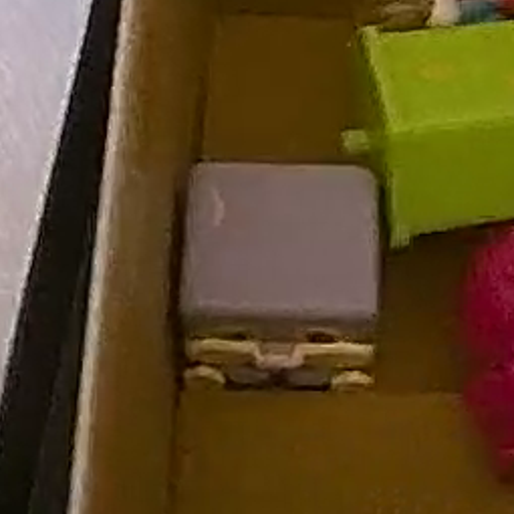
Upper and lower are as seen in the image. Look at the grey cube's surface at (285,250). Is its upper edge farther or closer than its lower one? farther
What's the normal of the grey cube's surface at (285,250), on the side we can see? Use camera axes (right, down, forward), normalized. (-0.01, -0.42, -0.91)
